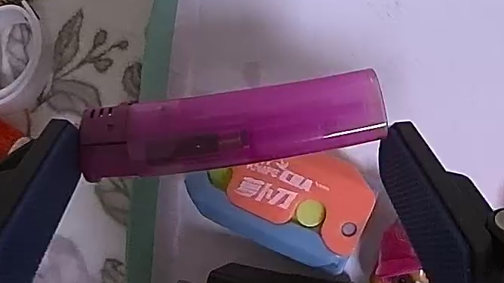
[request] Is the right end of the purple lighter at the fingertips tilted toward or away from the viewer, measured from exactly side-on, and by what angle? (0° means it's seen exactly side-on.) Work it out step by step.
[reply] Ends: right <384, 105>; left <78, 145>
Axis, left to right (right, down, forward): [0.99, -0.14, -0.05]
Result: Toward by 6°
